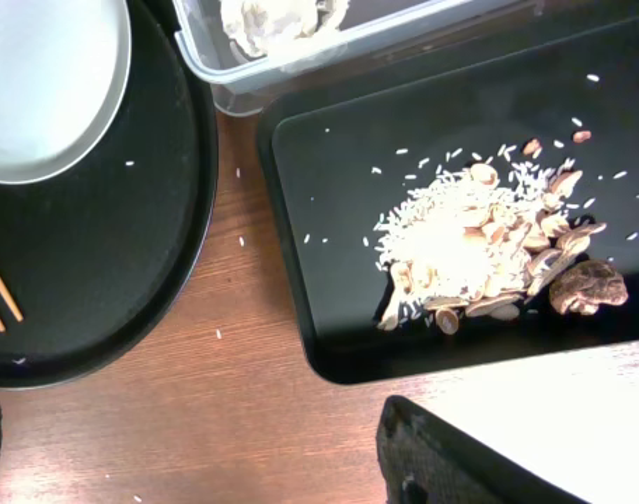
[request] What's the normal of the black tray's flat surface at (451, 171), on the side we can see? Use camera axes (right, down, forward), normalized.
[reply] [0.07, 0.14, -0.99]
